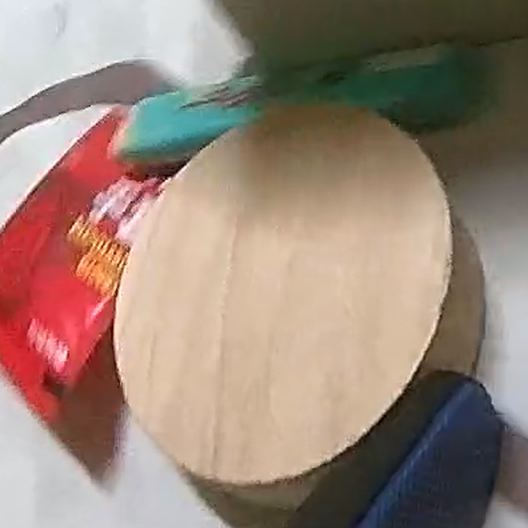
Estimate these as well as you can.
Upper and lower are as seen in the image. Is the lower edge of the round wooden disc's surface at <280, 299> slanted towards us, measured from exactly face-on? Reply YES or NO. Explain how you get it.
Normal (right, down, forward): [-0.52, -0.46, -0.72]
Result: YES

